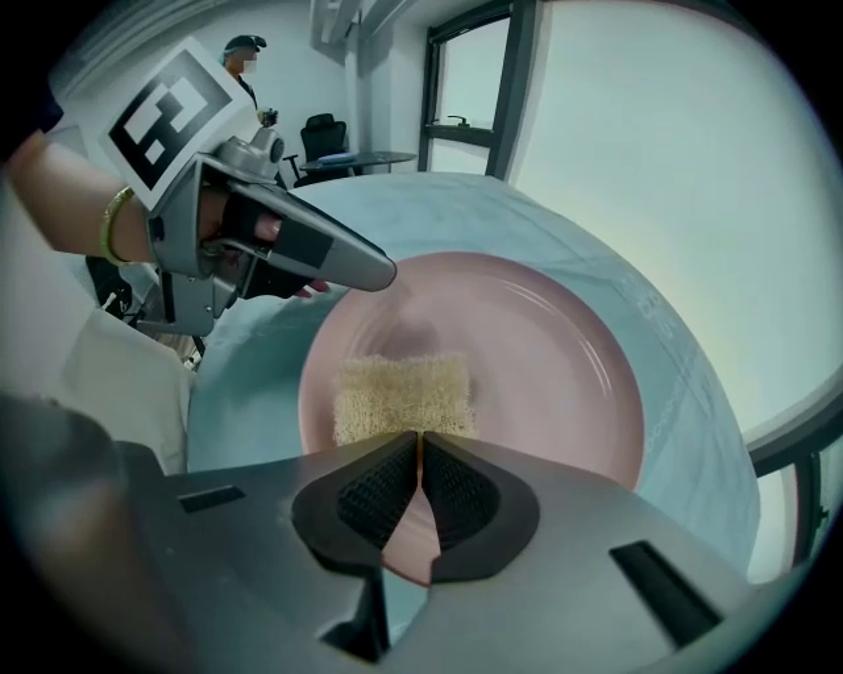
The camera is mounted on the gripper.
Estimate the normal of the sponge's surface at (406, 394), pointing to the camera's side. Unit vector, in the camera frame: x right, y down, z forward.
[-0.01, -0.36, -0.93]

